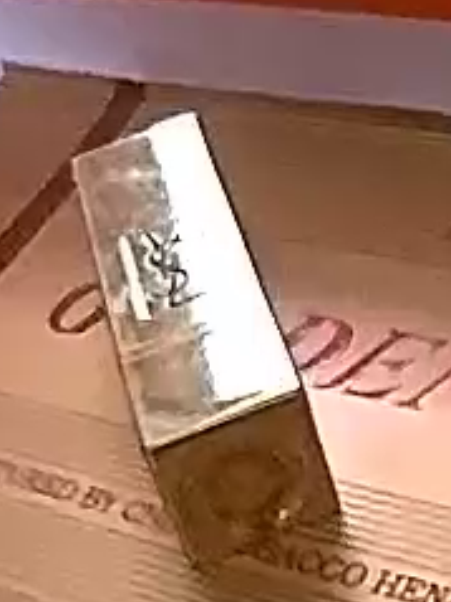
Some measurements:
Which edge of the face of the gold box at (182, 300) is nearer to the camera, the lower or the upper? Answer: Lower
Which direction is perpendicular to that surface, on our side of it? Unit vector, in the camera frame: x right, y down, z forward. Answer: [-0.29, -0.73, -0.61]
